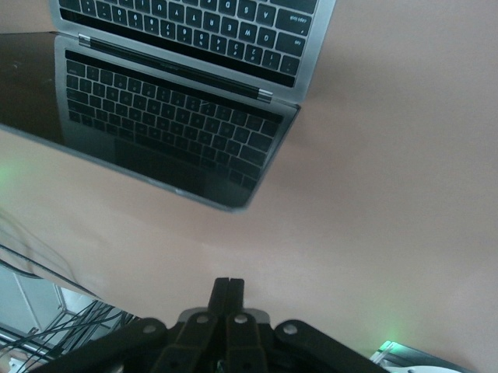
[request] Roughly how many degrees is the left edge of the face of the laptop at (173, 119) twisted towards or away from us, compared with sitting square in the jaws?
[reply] 11° towards us.
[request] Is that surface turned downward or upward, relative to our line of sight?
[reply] Upward.
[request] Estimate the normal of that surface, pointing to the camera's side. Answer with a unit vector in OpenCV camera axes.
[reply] [0.17, -0.73, -0.66]
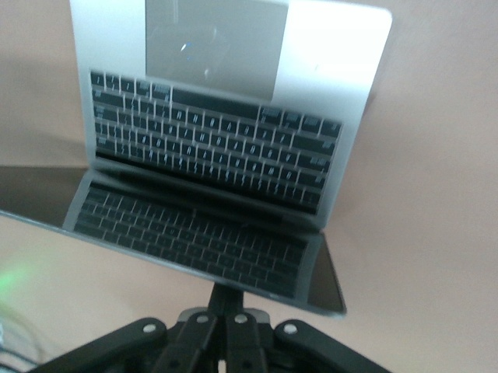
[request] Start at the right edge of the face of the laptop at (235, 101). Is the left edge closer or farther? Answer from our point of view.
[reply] Farther.
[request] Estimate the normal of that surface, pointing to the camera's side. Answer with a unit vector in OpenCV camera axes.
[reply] [-0.27, 0.41, -0.87]
